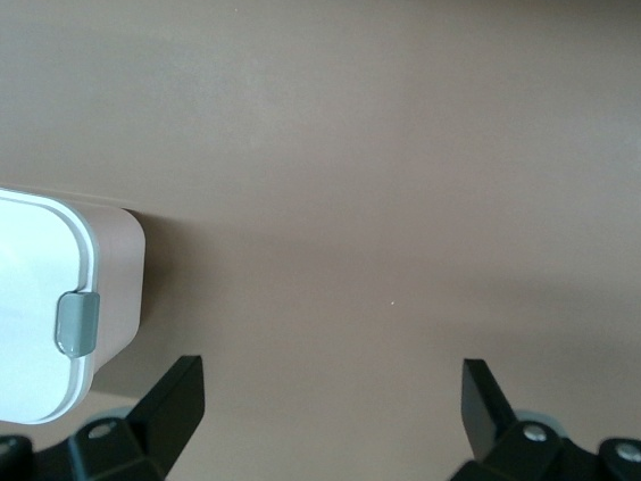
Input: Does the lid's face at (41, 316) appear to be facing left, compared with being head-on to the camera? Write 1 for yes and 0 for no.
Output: 1
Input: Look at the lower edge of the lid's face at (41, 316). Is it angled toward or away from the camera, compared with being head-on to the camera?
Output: Away from the camera.
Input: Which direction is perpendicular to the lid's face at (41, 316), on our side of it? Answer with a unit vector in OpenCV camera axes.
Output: [-0.16, 0.17, -0.97]
